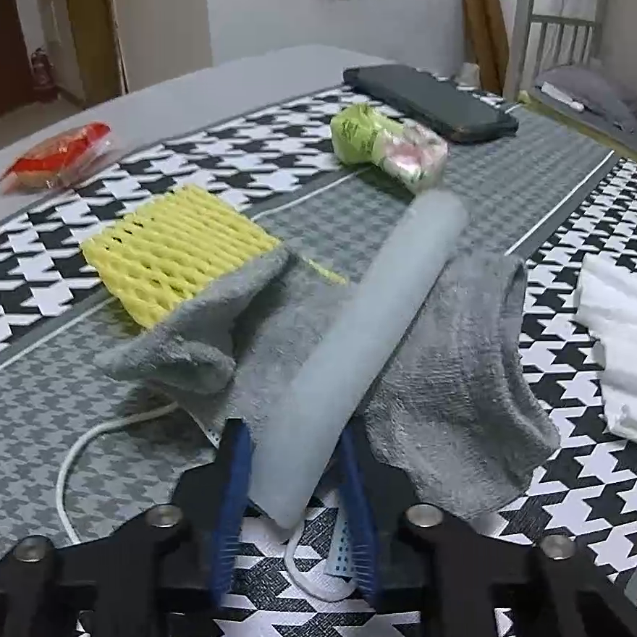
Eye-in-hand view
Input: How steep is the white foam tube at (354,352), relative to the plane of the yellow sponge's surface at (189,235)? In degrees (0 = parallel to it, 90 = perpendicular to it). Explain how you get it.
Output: Ends: upper (449,192); lower (251,508)
Axis, lower to upper (right, down, forward): (0.53, -0.80, 0.28)
Other normal: (0.26, -0.51, -0.82)
Result: 19 deg.
